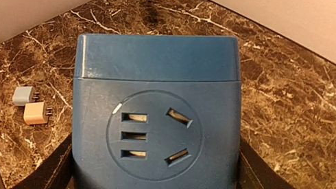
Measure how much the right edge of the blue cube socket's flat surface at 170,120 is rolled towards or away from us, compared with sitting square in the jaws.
towards by 1 degree
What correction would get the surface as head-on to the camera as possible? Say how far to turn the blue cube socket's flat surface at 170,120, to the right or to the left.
turn it left by 2 degrees
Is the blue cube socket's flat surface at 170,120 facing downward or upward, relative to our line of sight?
down
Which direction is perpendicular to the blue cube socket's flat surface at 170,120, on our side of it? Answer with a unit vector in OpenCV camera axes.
x=0.03, y=0.07, z=-1.00
